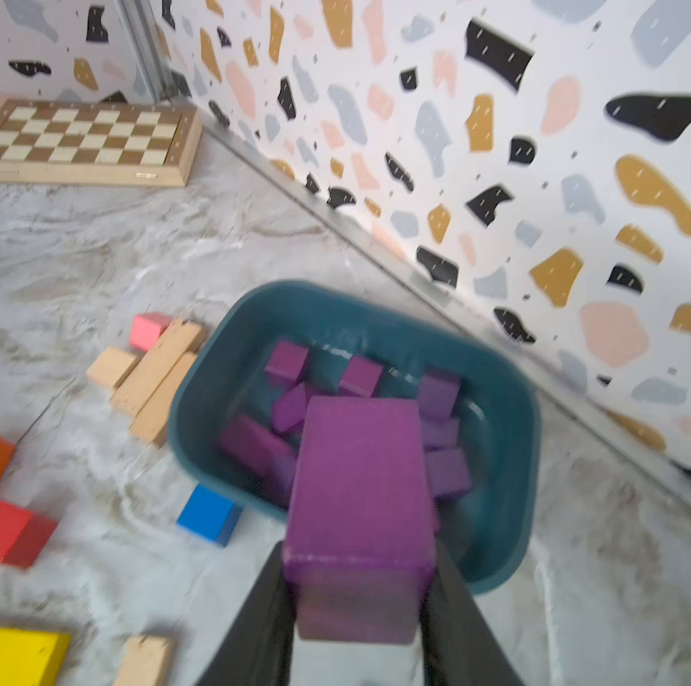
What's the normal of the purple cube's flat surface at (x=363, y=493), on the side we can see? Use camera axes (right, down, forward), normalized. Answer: [0.01, -0.76, -0.65]
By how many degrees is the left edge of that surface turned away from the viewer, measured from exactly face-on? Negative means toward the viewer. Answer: -3
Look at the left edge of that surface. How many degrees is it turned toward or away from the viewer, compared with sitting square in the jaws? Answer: 2 degrees toward.
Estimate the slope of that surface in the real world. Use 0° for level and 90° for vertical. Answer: 17 degrees.
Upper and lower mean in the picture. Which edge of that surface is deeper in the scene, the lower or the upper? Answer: Upper.
